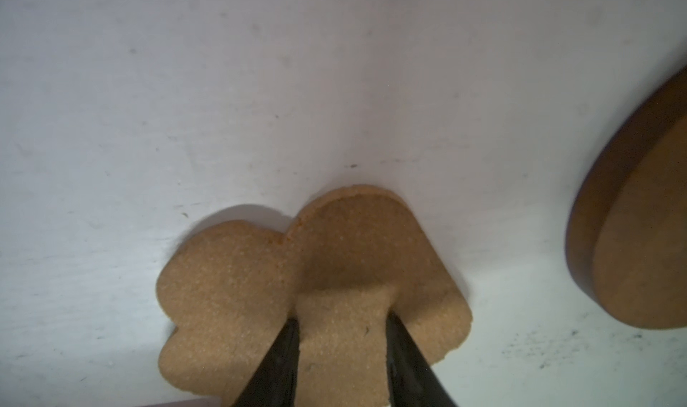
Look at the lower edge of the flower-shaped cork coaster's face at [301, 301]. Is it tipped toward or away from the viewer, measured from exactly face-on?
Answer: away from the viewer
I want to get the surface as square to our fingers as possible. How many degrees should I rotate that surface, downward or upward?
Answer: turn it 1° downward
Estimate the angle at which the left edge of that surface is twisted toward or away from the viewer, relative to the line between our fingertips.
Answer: 4° toward the viewer
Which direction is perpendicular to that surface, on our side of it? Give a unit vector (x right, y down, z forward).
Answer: x=0.07, y=0.47, z=-0.88
